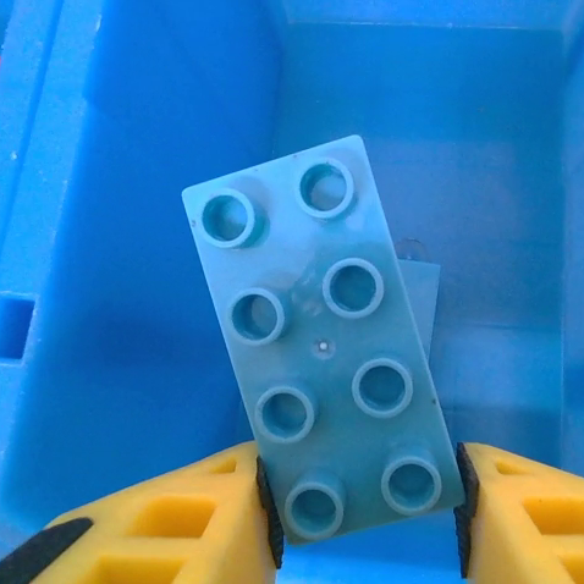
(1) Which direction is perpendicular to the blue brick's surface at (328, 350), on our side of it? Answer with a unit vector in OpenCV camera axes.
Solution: (-0.17, 0.05, -0.98)
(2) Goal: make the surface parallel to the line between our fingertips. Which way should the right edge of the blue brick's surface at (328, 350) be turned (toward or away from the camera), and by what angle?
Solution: turn it 1 deg away from the camera
